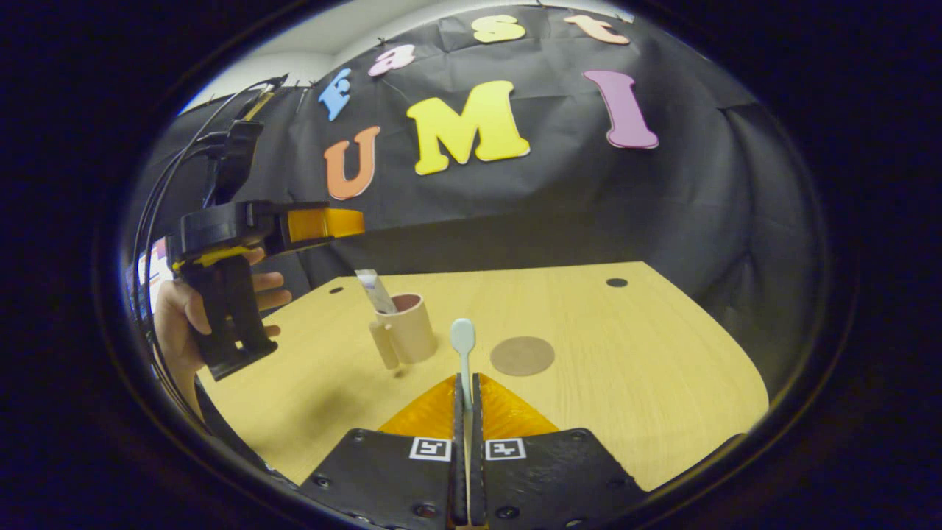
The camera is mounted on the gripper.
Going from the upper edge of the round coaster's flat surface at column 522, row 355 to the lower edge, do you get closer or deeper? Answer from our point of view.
closer
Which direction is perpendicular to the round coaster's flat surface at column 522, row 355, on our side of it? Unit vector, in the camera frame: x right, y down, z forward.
x=-0.16, y=-0.95, z=-0.29
